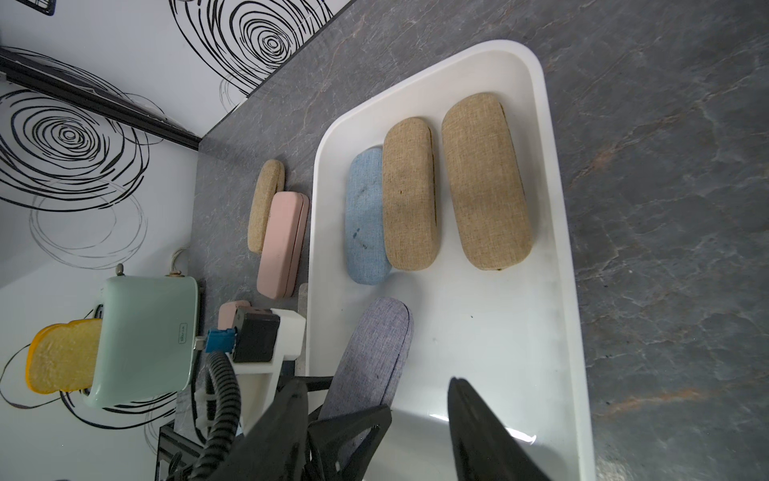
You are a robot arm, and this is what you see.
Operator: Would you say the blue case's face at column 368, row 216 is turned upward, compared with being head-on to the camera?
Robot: yep
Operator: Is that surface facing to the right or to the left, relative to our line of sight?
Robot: left
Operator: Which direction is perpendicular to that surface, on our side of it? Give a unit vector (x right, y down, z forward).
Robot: x=-0.39, y=-0.16, z=-0.91
